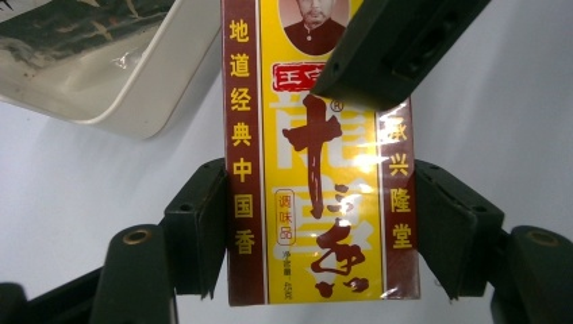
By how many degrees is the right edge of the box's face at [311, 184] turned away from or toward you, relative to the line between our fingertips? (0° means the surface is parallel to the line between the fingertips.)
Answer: Toward me by 2°.
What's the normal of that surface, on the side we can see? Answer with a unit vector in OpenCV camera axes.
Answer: x=-0.04, y=-0.02, z=-1.00
